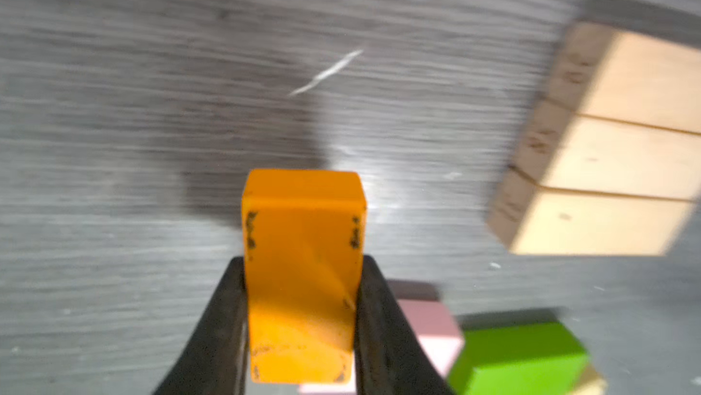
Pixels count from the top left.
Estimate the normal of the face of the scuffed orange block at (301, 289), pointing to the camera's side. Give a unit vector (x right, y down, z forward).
(0.11, 0.54, -0.84)

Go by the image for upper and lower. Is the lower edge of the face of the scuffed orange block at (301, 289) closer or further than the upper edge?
Further

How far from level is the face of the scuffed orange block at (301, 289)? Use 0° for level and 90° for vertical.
13°

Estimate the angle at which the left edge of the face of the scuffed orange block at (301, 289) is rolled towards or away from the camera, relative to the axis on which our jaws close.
Away by 3°

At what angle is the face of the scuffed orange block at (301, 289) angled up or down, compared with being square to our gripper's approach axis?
Up by 11°

